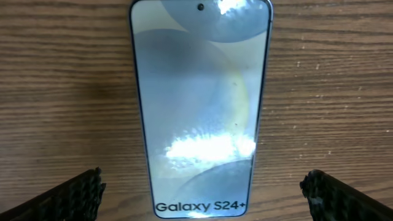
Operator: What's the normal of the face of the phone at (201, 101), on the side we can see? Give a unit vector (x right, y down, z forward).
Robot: [0.02, 0.38, -0.92]
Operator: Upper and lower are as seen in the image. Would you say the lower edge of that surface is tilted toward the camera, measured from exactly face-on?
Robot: no
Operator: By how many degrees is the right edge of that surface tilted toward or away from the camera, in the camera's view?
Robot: away by 3°
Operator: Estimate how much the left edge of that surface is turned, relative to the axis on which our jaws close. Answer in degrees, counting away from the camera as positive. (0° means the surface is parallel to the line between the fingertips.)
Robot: -2
